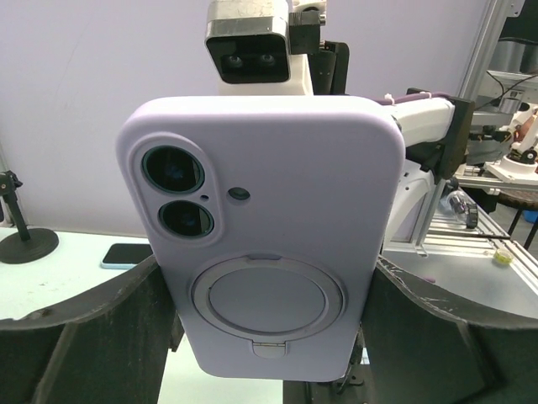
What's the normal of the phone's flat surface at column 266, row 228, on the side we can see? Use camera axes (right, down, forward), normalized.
(-0.06, 0.61, -0.79)
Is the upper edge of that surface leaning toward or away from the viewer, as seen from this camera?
Toward the viewer
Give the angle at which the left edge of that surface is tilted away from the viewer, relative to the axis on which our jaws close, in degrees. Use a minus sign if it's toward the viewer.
3
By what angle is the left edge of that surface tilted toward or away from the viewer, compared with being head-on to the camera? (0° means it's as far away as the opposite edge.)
5 deg away from the viewer
